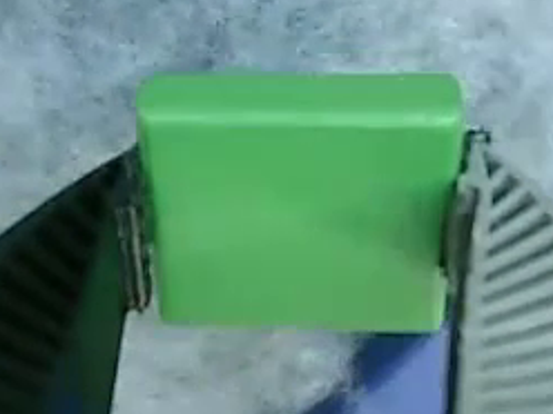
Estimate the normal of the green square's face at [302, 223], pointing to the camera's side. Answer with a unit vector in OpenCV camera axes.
[-0.03, 0.64, -0.77]
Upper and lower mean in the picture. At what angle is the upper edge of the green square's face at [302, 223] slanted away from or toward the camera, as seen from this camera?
Toward by 41°
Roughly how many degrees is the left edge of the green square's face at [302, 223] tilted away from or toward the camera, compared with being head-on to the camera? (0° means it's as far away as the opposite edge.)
Away by 1°
